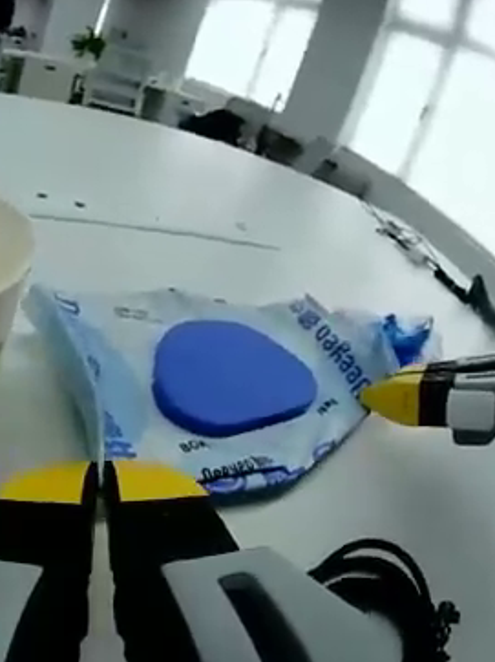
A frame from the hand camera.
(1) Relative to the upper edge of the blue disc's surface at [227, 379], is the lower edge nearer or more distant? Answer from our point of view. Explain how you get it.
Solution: Normal (right, down, forward): [0.52, -0.68, -0.52]
Result: Nearer.
